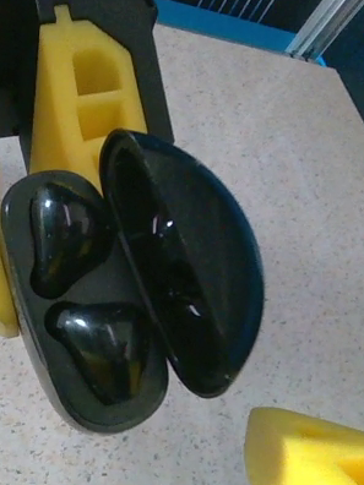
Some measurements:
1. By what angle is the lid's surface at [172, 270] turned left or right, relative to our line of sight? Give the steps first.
Normal (right, down, forward): x=-0.80, y=0.22, z=-0.56
Result: left by 57 degrees
